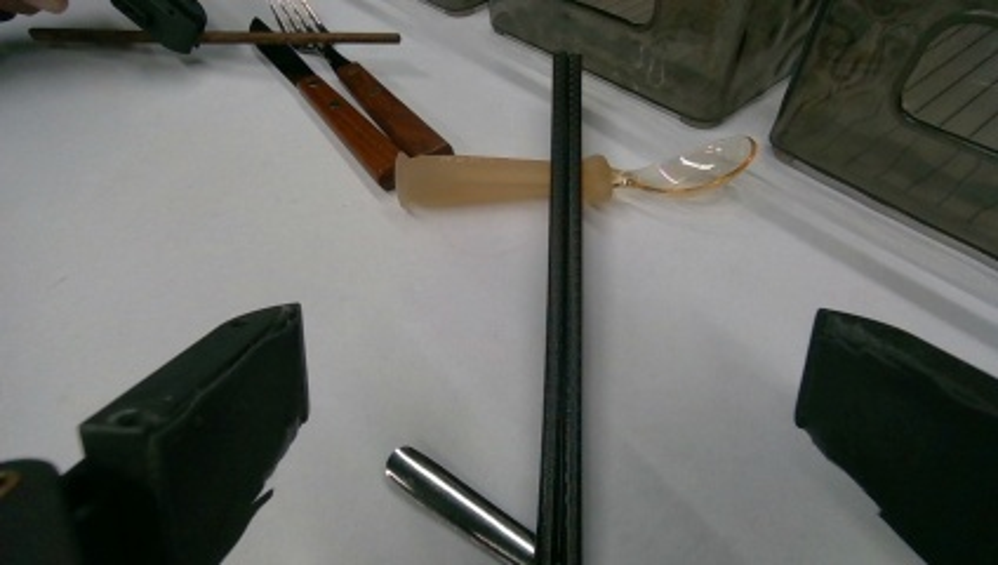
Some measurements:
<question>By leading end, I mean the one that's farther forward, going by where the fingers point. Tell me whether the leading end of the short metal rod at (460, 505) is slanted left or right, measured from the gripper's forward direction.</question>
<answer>left</answer>
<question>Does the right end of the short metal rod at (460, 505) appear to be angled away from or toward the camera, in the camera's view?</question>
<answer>toward</answer>
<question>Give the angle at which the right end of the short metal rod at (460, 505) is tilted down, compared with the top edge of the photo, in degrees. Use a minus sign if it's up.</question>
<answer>33</answer>
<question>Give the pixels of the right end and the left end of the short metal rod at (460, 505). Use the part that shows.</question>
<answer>(537, 555) and (387, 458)</answer>
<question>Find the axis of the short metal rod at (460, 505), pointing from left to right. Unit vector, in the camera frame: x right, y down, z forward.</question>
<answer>x=0.84, y=0.36, z=-0.40</answer>
